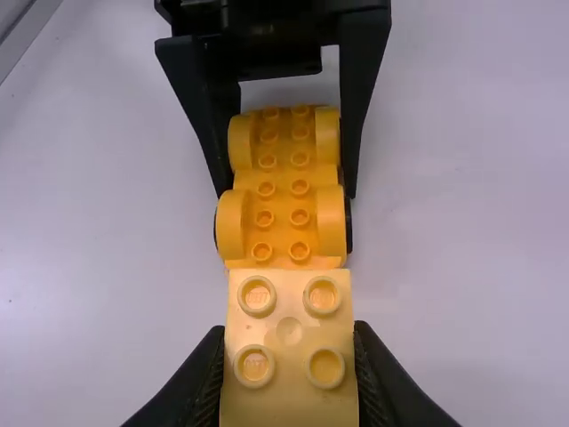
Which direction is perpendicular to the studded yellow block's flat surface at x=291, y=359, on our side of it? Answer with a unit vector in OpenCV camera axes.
[-0.03, -0.44, -0.90]

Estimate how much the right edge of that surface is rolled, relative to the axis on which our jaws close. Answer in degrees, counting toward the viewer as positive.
1

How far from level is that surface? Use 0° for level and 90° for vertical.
6°

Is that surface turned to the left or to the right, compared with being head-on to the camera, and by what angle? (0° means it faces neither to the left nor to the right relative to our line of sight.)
left by 1°

